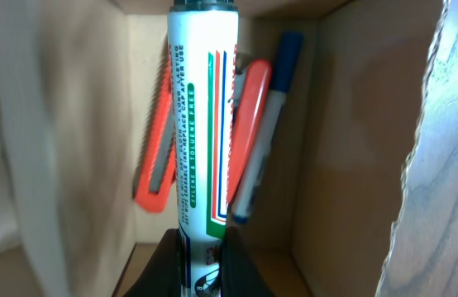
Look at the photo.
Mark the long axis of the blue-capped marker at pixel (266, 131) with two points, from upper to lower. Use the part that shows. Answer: (295, 31) and (238, 223)
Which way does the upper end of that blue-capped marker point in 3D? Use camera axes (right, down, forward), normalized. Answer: [0.25, -0.95, -0.19]
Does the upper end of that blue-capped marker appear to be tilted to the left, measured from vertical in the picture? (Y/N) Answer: N
